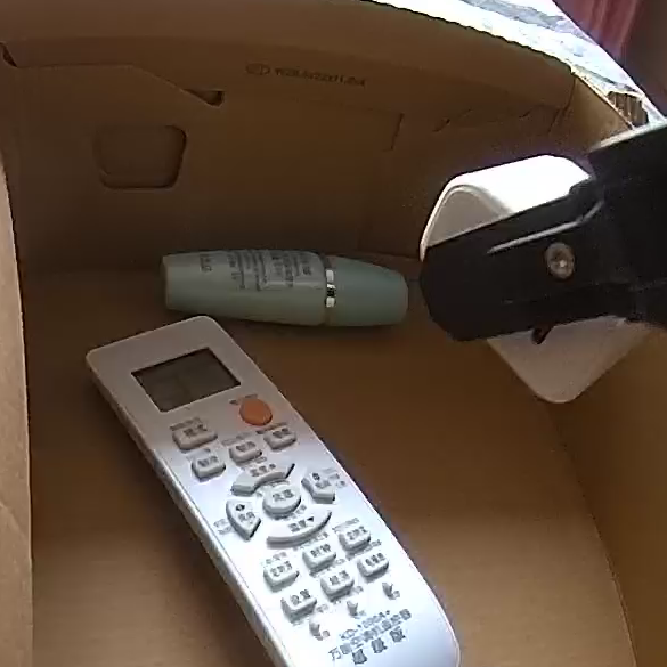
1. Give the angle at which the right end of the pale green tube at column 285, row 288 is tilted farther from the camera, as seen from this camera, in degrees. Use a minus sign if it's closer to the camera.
16
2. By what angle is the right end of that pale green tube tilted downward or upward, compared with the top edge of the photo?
downward by 4°
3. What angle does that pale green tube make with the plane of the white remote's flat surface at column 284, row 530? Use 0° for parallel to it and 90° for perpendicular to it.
0°
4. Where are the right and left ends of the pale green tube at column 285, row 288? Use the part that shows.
column 407, row 300 and column 162, row 282
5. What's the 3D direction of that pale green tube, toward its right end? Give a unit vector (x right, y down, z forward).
(0.94, 0.04, 0.33)
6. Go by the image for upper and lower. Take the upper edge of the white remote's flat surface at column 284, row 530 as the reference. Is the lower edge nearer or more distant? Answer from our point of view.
nearer
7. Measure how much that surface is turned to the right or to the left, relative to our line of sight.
to the right by 16°
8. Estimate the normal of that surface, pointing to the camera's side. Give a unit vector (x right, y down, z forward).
(0.24, -0.75, -0.61)
